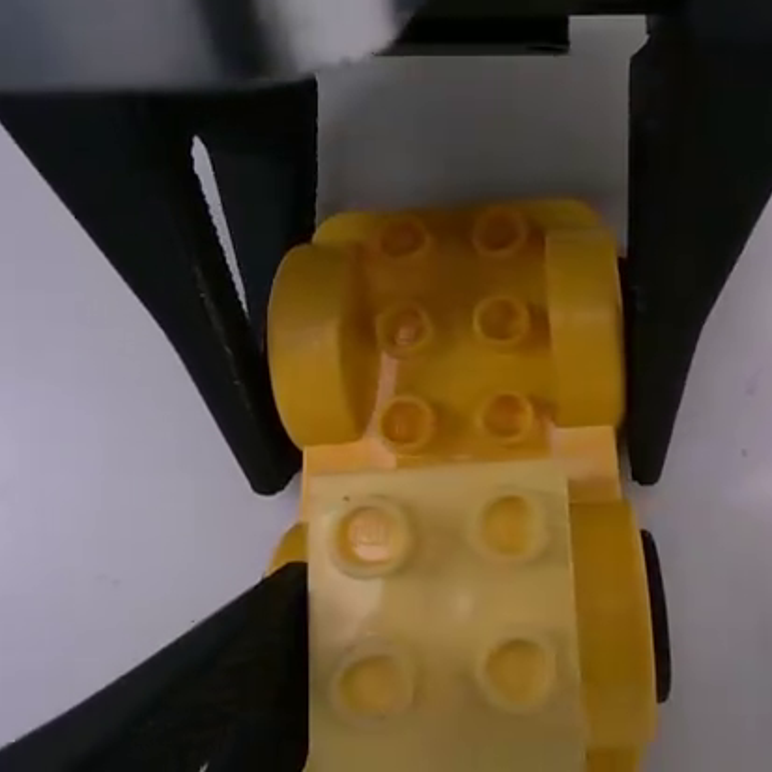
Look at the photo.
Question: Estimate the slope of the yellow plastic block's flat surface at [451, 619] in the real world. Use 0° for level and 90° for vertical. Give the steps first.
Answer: Normal (right, down, forward): [-0.18, -0.20, -0.96]
Up: [-0.24, -0.22, -0.95]
Result: 3°.

